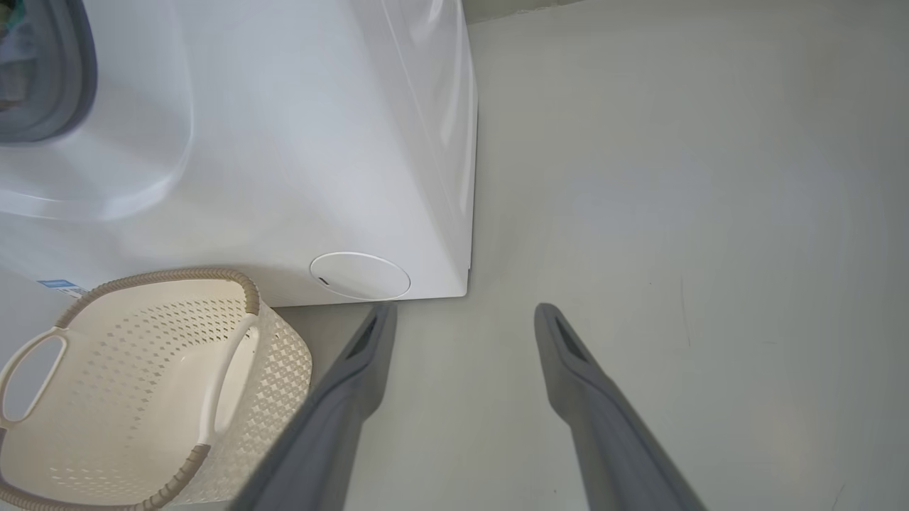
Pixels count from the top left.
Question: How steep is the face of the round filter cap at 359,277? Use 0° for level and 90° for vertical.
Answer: 89°

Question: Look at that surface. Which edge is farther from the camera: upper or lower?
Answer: Lower

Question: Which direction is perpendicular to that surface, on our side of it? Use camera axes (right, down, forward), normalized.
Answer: x=-0.06, y=0.83, z=-0.55

